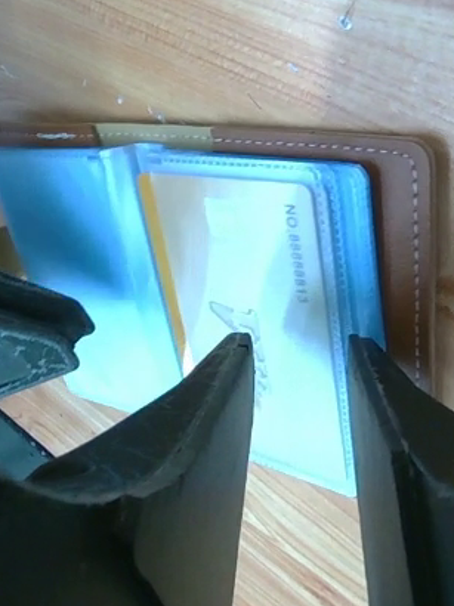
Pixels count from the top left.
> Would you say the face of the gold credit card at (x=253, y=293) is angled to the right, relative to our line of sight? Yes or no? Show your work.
Normal (right, down, forward): [-0.63, 0.43, -0.65]
Result: no
